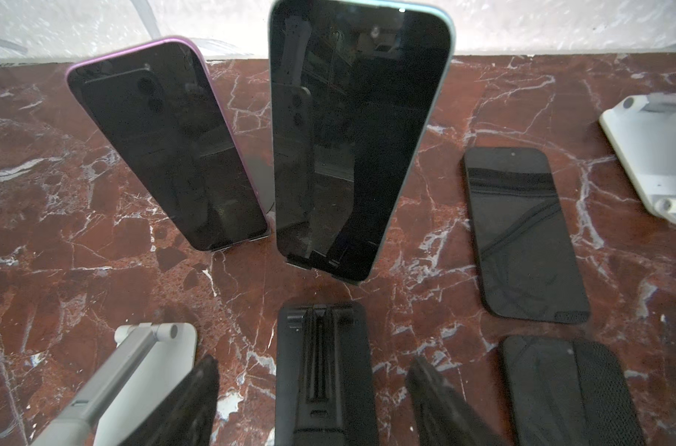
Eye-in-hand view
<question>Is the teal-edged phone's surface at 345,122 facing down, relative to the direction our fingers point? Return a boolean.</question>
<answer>true</answer>
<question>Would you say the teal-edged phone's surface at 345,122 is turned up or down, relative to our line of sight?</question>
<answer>down</answer>
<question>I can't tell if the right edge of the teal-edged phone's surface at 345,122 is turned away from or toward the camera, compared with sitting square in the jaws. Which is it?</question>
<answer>toward the camera</answer>
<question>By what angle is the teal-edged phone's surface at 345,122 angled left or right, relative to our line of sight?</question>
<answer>left by 13 deg</answer>
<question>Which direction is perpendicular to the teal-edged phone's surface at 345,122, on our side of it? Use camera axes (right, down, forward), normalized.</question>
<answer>x=-0.25, y=0.64, z=-0.73</answer>
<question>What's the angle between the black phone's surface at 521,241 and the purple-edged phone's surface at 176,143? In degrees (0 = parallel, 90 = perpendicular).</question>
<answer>71 deg</answer>
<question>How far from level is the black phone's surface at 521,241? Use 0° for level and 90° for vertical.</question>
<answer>2 deg</answer>
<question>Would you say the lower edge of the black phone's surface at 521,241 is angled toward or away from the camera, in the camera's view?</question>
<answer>toward the camera</answer>
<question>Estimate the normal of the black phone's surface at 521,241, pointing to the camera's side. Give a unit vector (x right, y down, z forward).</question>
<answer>x=-0.01, y=-0.39, z=-0.92</answer>
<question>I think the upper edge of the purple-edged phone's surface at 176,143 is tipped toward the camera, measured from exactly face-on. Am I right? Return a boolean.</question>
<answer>true</answer>
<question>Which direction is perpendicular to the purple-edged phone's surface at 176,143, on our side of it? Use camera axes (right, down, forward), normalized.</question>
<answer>x=0.28, y=0.70, z=-0.66</answer>
